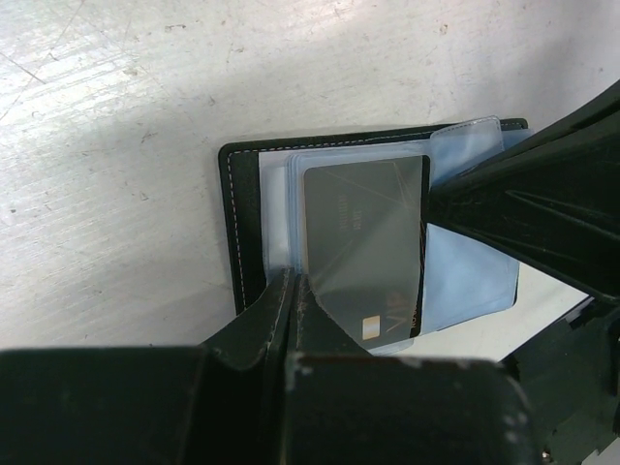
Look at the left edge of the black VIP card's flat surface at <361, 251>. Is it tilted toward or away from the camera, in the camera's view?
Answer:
Toward the camera
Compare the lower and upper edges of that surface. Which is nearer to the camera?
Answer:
The upper edge
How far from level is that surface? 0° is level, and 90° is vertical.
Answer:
2 degrees
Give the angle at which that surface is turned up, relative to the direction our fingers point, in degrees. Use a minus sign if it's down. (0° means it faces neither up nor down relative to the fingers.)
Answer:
36
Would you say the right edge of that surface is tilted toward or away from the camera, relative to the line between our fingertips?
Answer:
Away from the camera
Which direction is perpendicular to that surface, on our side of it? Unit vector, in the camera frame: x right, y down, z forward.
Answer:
x=0.40, y=0.22, z=-0.89
